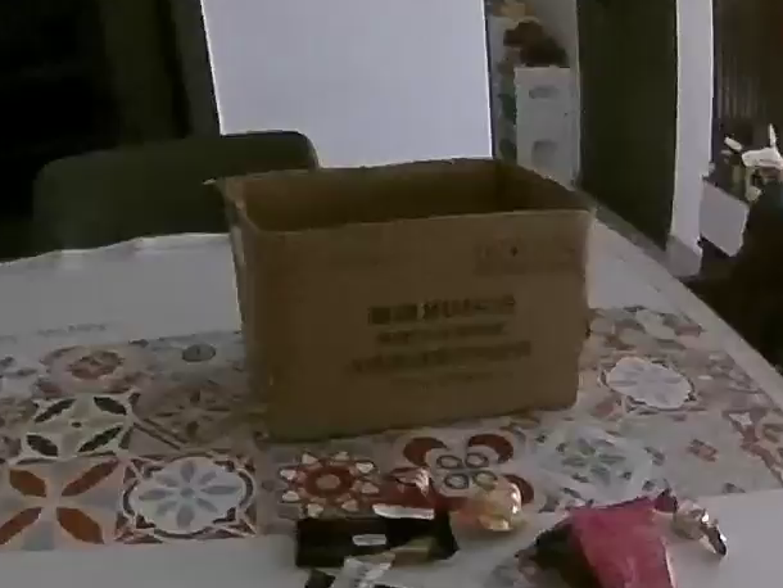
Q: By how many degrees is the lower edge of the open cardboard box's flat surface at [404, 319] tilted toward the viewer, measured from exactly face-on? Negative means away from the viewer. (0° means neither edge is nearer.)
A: -26
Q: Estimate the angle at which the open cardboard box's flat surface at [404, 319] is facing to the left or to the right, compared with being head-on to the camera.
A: 18° right
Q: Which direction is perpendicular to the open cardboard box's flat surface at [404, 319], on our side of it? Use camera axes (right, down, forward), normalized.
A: [0.27, 0.39, -0.88]
